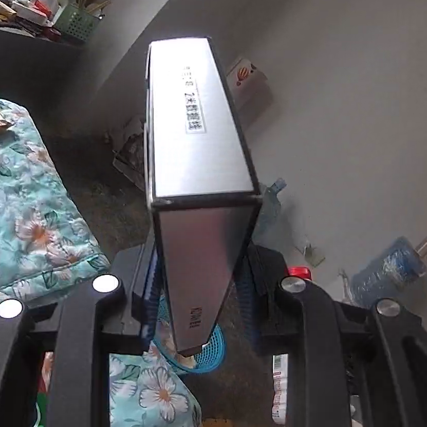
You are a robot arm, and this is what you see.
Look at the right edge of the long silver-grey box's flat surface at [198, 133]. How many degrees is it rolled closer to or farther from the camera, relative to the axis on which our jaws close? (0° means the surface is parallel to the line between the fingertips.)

Closer by 1 degree

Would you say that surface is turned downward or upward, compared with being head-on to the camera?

Up

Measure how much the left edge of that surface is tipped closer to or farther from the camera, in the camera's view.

Closer by 1 degree

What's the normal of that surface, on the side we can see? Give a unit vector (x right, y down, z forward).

(0.05, -0.53, -0.85)

